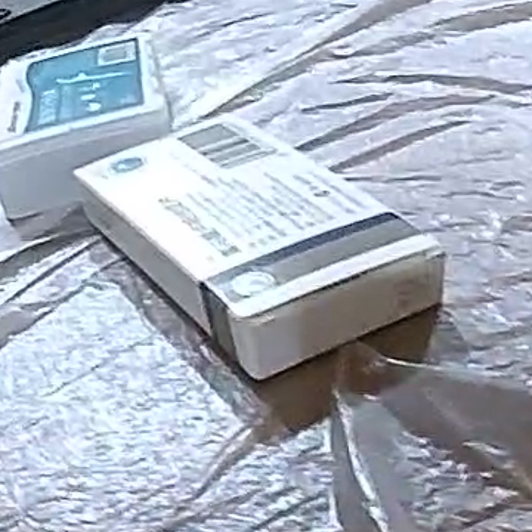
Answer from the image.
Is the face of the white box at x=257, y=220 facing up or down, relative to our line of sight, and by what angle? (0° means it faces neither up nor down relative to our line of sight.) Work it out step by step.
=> Normal (right, down, forward): x=-0.11, y=-0.82, z=-0.56
Result: 59° up
